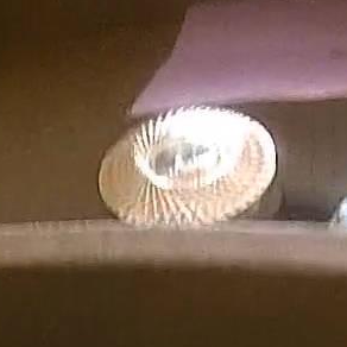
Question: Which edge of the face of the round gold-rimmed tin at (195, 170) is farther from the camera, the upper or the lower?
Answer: upper

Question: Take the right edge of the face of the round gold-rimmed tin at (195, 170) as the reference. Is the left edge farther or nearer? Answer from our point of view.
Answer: farther

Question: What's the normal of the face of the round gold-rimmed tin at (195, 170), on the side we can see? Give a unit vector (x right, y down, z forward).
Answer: (-0.24, -0.72, -0.65)

